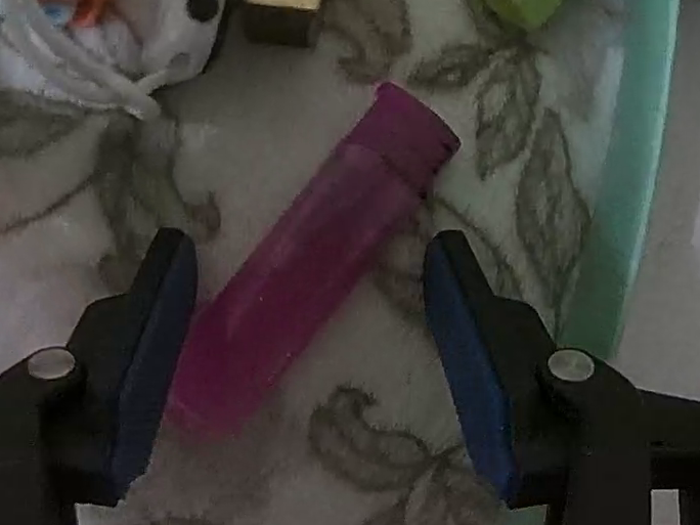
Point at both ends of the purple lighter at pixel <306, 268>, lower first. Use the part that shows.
<178, 424> and <427, 107>
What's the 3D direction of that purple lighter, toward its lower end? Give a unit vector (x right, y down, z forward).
[-0.60, 0.80, 0.01]
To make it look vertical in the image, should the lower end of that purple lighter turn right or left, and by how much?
turn it right by 38 degrees
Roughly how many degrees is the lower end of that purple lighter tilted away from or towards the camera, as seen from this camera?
away by 4 degrees
